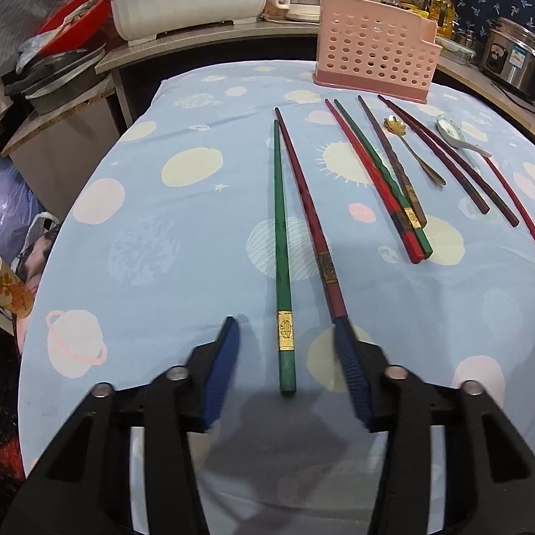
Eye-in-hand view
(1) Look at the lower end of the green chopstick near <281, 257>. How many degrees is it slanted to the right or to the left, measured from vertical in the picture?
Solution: 3 deg right
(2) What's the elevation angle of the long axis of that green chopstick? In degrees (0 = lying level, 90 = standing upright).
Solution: 0 deg
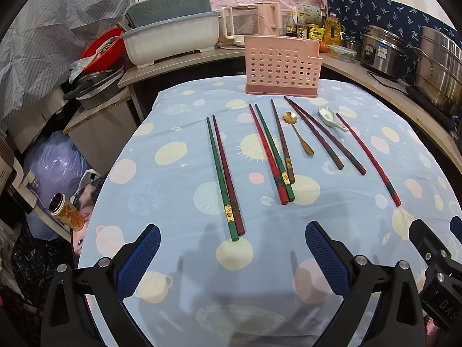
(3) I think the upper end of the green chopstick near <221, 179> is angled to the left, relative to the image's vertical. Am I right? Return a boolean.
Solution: true
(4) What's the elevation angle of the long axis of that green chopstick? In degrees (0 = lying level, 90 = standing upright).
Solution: 1 deg
